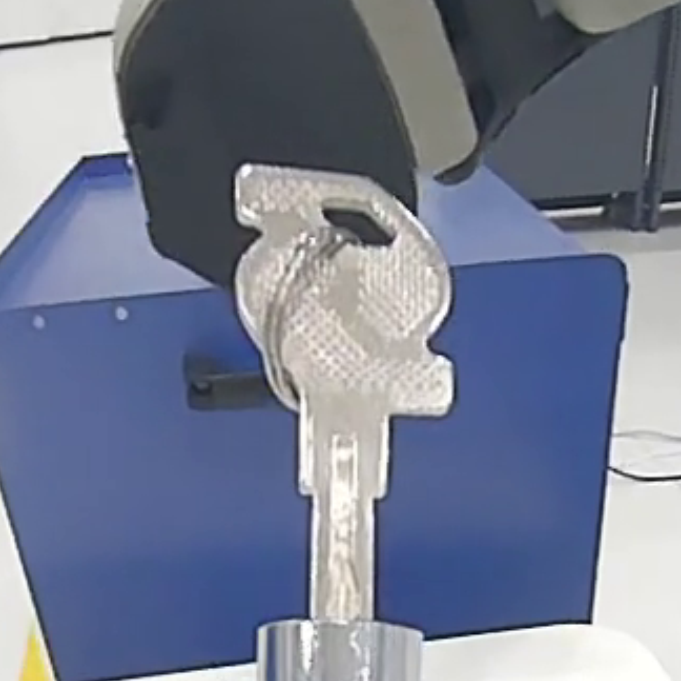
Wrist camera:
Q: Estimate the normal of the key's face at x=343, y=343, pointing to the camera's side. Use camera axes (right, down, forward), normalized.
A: [0.04, -0.52, -0.86]
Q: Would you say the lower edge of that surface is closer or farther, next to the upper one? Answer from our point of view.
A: closer
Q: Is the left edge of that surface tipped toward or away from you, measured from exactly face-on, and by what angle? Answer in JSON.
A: {"direction": "toward", "degrees": 3}
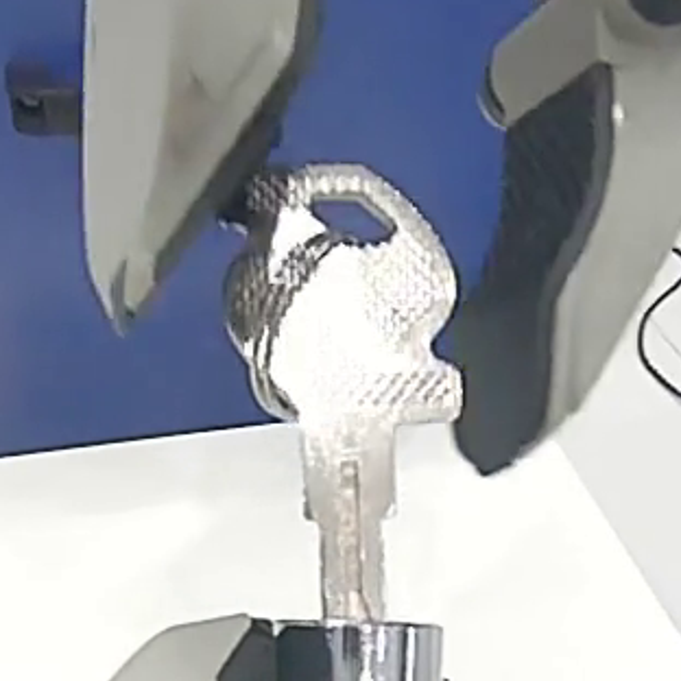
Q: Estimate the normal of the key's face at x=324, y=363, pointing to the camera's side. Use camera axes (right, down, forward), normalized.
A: [0.05, -0.17, -0.98]
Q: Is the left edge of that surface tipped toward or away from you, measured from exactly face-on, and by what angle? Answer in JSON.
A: {"direction": "toward", "degrees": 2}
